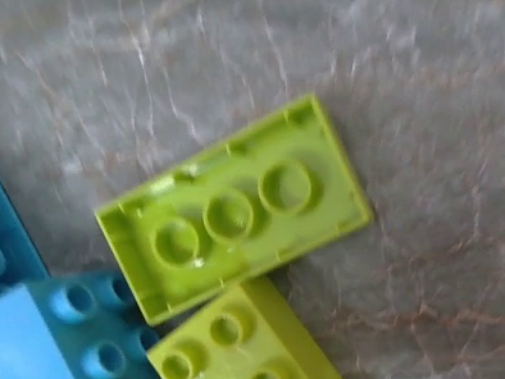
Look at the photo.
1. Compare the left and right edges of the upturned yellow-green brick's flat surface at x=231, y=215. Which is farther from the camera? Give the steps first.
Normal (right, down, forward): x=-0.40, y=-0.05, z=-0.92
Result: Left.
